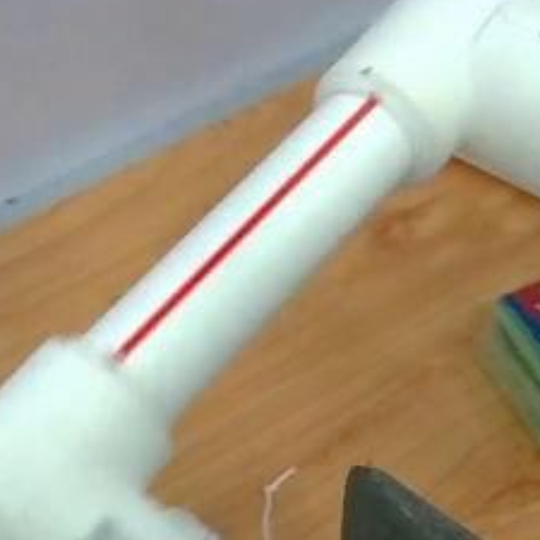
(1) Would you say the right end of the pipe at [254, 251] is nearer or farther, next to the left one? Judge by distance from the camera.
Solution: farther
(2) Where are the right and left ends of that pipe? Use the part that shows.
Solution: [390, 116] and [125, 378]
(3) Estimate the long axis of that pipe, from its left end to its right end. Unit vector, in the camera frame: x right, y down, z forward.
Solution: (0.63, -0.64, 0.44)
